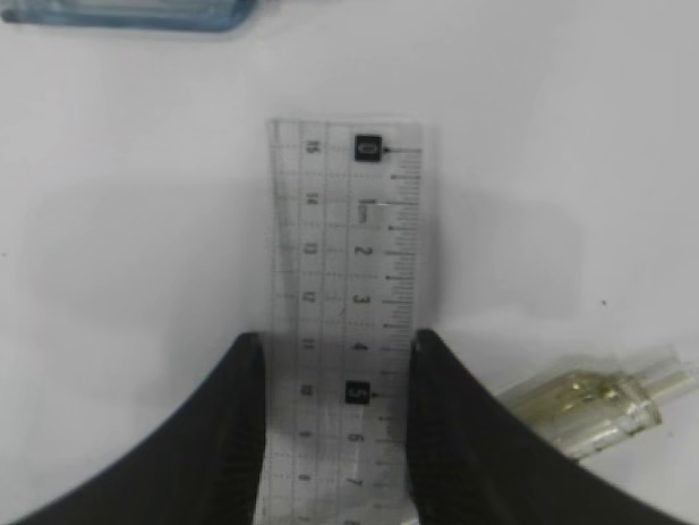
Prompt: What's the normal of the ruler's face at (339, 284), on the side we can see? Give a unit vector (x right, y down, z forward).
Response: [-0.04, 0.27, -0.96]

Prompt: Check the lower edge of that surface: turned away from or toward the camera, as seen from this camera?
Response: away

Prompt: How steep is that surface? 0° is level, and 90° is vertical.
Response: 5°

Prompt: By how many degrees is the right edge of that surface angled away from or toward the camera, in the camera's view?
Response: toward by 3°

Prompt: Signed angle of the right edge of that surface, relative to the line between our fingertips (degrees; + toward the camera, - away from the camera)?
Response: 5

